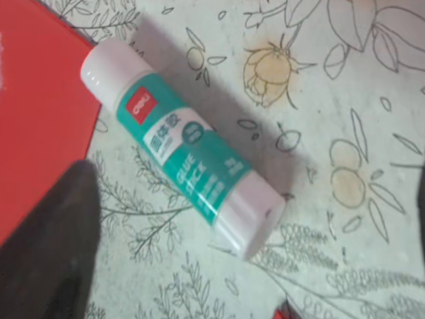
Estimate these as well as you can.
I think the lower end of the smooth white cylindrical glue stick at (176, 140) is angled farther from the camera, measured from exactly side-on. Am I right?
no

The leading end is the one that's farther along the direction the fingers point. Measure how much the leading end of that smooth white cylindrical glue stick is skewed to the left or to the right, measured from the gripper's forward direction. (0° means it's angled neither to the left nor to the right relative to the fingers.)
left by 49 deg

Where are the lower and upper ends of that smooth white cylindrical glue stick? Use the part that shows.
(268, 236) and (90, 51)

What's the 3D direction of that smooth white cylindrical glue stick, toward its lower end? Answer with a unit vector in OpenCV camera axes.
[0.71, 0.61, -0.36]

